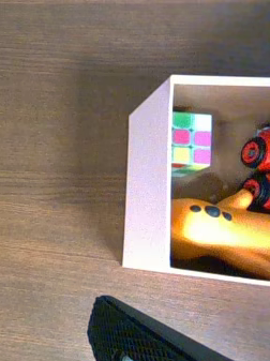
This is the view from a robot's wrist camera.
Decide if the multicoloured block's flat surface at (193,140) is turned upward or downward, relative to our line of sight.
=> Up.
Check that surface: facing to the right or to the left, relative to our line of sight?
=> Right.
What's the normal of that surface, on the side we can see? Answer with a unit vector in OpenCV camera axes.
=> [0.37, -0.19, -0.91]
